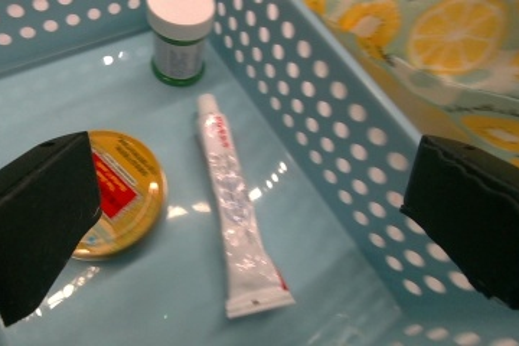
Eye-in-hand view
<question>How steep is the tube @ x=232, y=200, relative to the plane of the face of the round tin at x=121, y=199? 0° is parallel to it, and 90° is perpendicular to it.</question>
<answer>0 degrees</answer>
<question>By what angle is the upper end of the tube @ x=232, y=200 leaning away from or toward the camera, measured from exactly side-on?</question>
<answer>Away by 16 degrees</answer>
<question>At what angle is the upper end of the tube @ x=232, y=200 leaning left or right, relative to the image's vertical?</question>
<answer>Left by 15 degrees</answer>
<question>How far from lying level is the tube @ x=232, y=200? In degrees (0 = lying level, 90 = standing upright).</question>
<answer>1 degree</answer>
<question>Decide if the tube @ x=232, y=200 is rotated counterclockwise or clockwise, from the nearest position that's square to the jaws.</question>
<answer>Counterclockwise</answer>
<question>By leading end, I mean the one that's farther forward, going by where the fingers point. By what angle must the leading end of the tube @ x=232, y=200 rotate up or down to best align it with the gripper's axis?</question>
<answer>Turn it down by 53 degrees</answer>
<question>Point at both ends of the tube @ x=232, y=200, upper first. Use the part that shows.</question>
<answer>x=205, y=94 and x=261, y=312</answer>
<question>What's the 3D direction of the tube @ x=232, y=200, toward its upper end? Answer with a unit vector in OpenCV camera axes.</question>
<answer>[-0.27, -0.91, 0.31]</answer>
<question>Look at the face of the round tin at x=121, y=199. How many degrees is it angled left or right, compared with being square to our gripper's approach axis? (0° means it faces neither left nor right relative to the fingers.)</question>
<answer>Right by 10 degrees</answer>
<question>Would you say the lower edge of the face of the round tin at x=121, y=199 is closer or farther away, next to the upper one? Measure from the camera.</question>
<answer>Closer</answer>
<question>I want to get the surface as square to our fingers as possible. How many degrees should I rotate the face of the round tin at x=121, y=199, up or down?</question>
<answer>Turn it down by 40 degrees</answer>
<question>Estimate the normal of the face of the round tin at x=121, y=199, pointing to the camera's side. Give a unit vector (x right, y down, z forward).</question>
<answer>[0.22, -0.37, -0.90]</answer>
